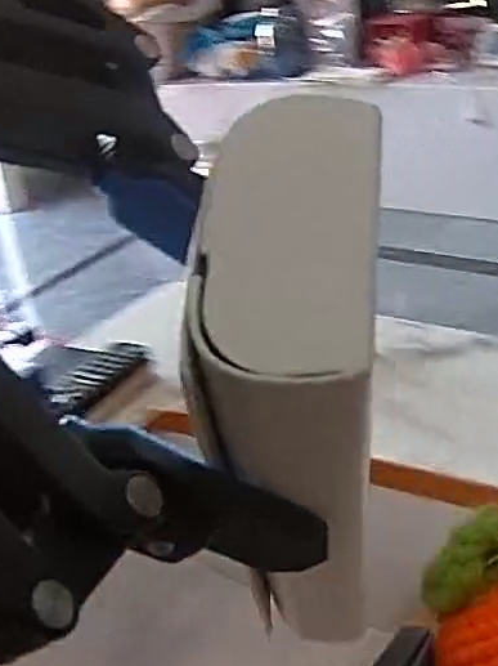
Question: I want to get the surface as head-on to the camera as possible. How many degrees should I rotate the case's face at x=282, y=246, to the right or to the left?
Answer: turn it 1 degree to the right

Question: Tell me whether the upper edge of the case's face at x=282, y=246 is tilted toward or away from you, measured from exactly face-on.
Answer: away from me

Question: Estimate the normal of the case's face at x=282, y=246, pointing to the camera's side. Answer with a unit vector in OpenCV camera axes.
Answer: (-0.06, -0.35, -0.93)

